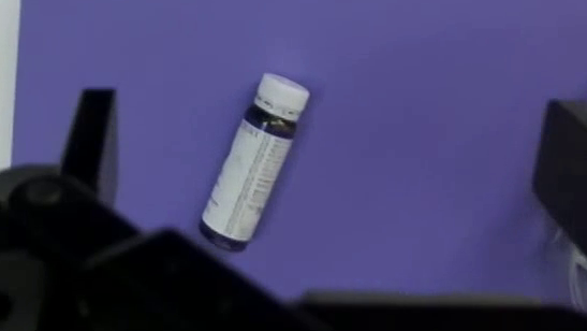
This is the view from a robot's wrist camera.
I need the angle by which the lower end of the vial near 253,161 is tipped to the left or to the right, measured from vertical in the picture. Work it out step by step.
Ends: lower 219,246; upper 287,79
Result: to the left by 22°

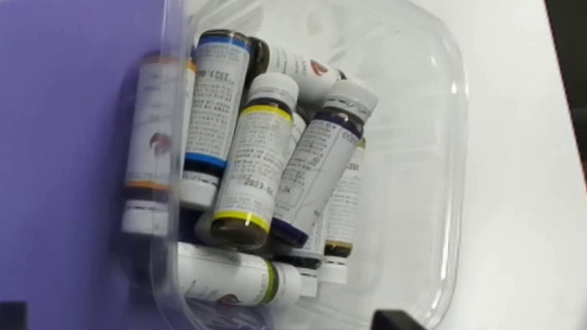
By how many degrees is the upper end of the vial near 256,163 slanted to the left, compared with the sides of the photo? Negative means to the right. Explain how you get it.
Ends: upper 278,73; lower 235,248
Result: -14

